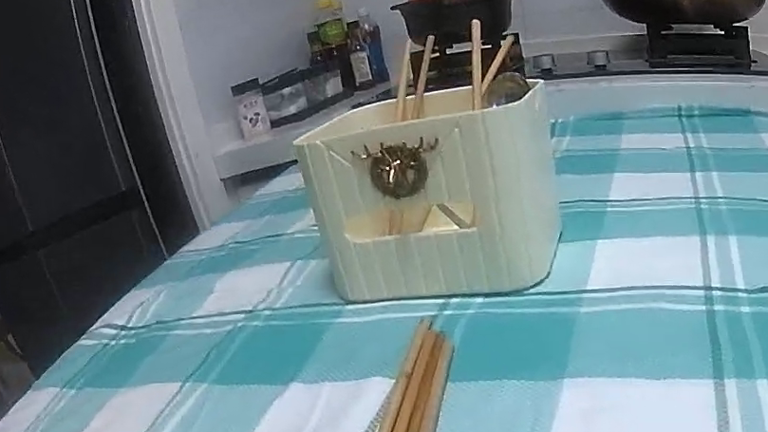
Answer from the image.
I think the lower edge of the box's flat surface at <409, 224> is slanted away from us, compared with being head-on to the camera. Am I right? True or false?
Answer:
True.
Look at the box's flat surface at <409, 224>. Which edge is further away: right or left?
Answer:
The left edge.
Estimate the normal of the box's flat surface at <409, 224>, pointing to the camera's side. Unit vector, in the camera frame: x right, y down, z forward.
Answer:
x=-0.36, y=0.38, z=-0.85
